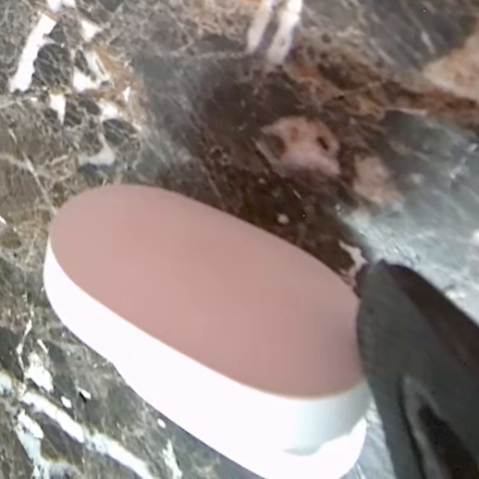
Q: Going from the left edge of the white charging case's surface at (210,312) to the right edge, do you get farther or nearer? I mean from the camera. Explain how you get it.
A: Normal (right, down, forward): [0.20, -0.81, -0.55]
Result: Farther
